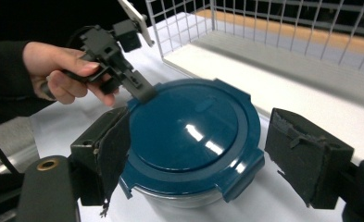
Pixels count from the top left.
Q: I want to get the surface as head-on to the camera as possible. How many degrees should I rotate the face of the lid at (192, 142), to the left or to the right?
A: turn it right by 7 degrees
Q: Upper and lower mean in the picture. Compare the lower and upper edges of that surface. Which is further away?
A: upper
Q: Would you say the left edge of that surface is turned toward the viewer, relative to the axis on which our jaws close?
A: no
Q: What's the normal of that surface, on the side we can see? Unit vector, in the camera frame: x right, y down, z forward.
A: (-0.14, -0.71, -0.70)
